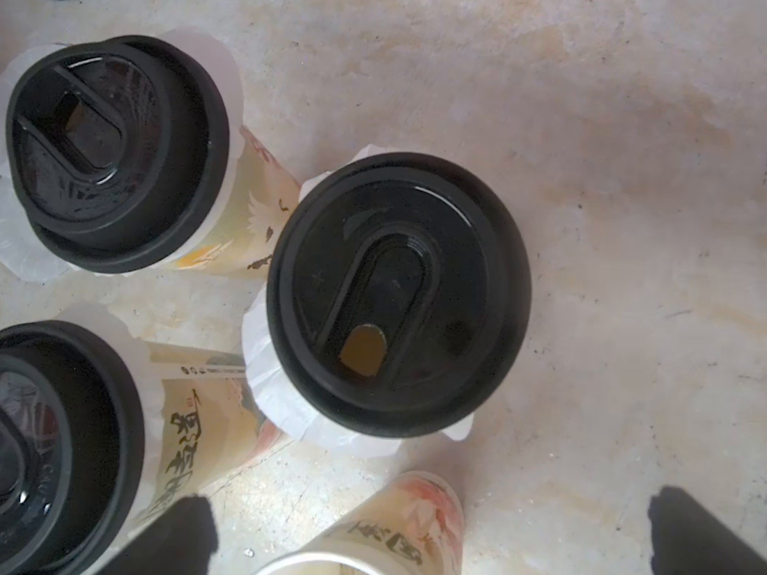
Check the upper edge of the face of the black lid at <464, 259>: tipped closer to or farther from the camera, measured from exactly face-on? farther
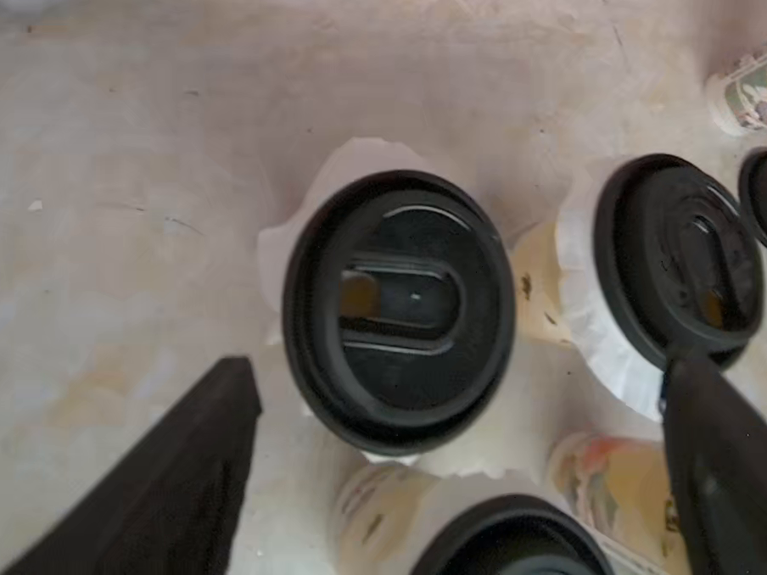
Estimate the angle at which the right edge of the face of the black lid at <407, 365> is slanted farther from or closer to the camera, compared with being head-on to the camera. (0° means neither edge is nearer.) farther by 19 degrees
